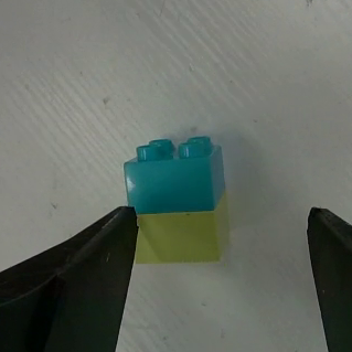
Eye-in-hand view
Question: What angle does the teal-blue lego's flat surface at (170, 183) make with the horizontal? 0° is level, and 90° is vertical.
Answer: 3°

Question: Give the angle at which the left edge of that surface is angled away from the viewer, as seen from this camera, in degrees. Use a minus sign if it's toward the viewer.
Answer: 15

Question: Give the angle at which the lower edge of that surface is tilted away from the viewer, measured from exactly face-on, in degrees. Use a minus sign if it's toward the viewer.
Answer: 11

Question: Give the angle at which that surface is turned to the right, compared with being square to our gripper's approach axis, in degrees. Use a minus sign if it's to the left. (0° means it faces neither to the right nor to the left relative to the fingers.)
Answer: -10

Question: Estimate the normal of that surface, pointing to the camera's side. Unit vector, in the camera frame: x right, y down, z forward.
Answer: x=-0.24, y=0.16, z=-0.96

